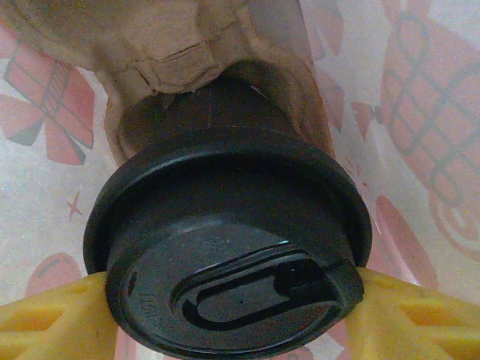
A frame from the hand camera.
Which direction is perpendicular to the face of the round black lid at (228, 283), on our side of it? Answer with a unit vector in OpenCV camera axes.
x=0.06, y=0.56, z=-0.83

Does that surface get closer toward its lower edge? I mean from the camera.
no

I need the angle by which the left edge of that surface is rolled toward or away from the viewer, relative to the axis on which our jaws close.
toward the viewer by 1°

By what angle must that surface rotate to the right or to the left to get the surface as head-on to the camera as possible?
turn it to the left by 3°

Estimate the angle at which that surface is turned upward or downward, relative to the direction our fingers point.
downward by 7°

